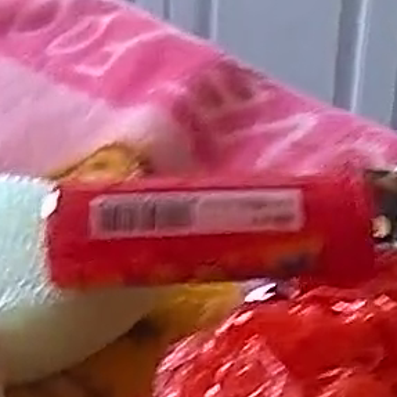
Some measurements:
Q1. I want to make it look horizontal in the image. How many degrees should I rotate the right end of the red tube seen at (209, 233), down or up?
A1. turn it down by 2 degrees

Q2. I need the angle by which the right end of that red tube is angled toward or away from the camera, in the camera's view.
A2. away from the camera by 2 degrees

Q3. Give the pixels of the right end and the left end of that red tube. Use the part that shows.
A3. (375, 229) and (44, 240)

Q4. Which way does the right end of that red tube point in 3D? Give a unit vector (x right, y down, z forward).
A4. x=1.00, y=-0.01, z=0.03

